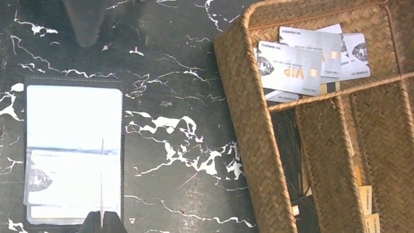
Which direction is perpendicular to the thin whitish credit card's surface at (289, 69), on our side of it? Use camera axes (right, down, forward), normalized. [0.46, -0.18, -0.87]
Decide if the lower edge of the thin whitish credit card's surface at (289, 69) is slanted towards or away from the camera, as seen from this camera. towards the camera
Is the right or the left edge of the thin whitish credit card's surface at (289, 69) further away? the right edge
